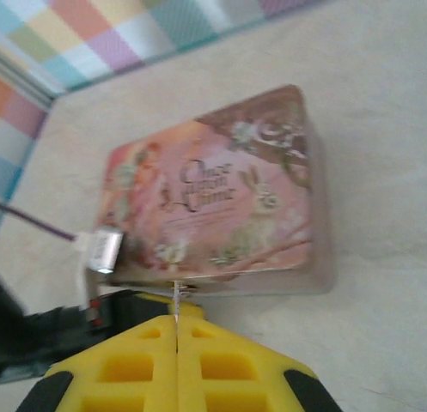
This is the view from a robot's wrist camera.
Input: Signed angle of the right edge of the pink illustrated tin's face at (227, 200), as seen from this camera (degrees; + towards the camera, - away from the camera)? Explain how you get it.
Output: Normal (right, down, forward): [-0.49, -0.38, -0.79]
Result: 30
